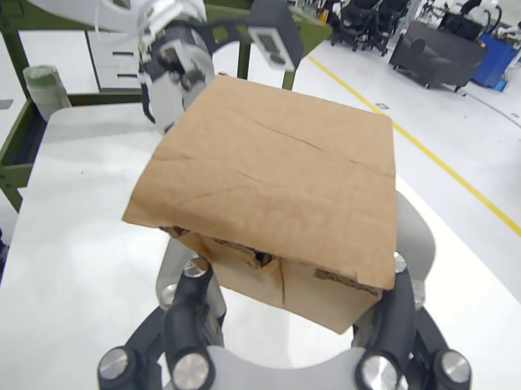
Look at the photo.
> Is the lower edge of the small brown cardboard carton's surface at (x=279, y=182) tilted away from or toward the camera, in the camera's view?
toward
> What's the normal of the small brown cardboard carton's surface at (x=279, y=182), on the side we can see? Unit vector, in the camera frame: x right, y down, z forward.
x=-0.02, y=-0.57, z=-0.82
